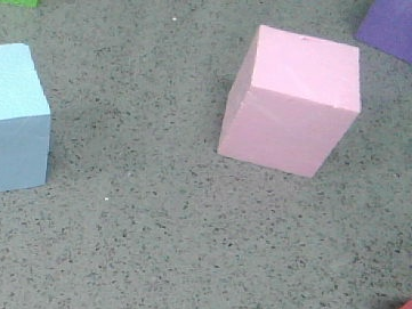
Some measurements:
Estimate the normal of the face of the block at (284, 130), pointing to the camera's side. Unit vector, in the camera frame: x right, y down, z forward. [-0.14, 0.70, -0.70]
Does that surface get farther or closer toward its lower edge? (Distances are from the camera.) farther
